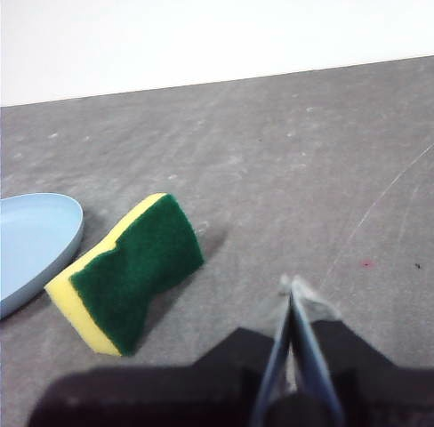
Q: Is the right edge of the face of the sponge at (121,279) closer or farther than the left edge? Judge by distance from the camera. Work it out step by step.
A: Normal (right, down, forward): x=0.88, y=0.00, z=-0.48
Result: farther
